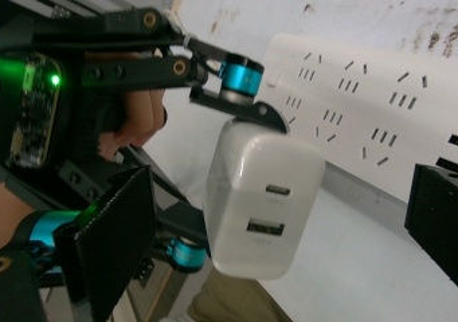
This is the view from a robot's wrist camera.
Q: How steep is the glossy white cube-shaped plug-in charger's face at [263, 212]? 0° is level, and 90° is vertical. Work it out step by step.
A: Normal (right, down, forward): [0.08, 0.22, -0.97]
Up: [-0.74, -0.19, -0.64]
Result: 59 deg
